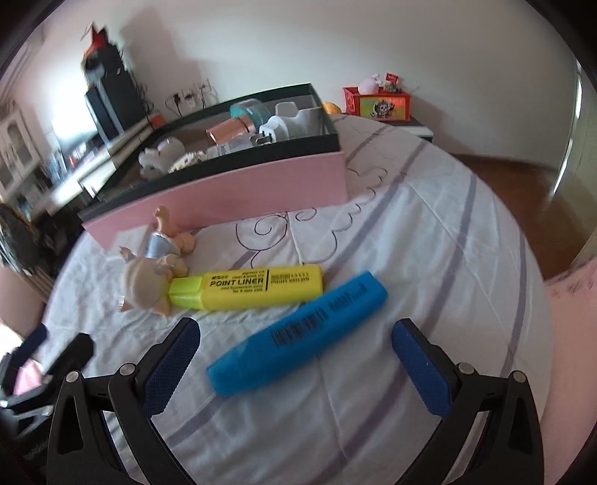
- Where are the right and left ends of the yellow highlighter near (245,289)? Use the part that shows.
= (322,280) and (168,295)
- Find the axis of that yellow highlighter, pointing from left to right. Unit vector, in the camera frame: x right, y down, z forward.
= (0.99, -0.14, -0.09)
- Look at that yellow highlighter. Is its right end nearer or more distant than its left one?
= nearer
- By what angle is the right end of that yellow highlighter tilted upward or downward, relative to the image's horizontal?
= 6 degrees up
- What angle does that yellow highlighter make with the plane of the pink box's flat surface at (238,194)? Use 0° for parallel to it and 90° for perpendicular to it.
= 1 degree
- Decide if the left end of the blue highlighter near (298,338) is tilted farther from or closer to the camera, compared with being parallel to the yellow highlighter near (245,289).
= closer
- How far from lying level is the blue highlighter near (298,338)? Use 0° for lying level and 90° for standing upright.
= 1 degree
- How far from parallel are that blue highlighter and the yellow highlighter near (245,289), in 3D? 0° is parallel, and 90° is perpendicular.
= 29 degrees
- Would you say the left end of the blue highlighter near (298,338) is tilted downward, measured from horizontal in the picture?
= yes
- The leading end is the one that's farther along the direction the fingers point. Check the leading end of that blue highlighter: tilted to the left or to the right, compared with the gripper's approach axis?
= right
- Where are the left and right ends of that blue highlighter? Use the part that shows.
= (212,386) and (380,282)
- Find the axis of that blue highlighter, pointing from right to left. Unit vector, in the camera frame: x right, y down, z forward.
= (-0.84, 0.48, -0.24)
